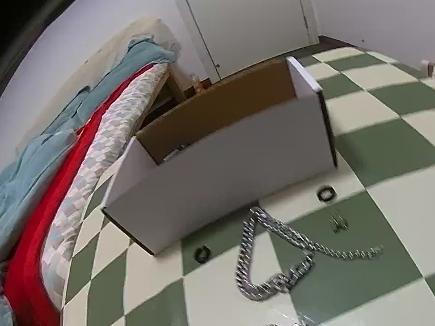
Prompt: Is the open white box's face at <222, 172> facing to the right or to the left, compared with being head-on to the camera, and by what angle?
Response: to the right by 3°

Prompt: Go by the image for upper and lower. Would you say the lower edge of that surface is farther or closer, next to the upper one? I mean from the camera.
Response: farther

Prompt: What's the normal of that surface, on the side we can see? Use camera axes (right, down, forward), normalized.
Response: (0.03, 0.54, -0.84)

